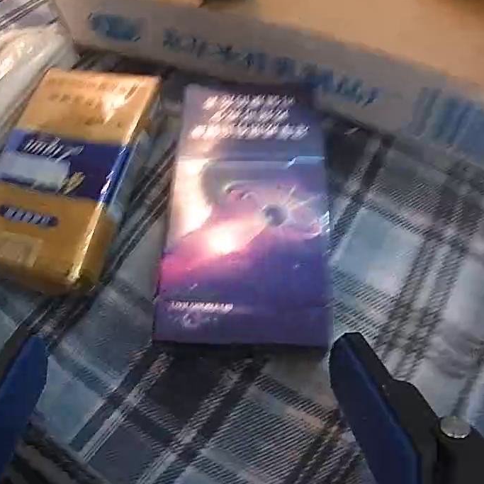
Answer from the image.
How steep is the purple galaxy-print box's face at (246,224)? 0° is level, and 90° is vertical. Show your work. Normal (right, down, forward): (-0.03, -0.41, -0.91)
Up: (-0.06, -0.42, -0.91)
Result: 2 degrees.
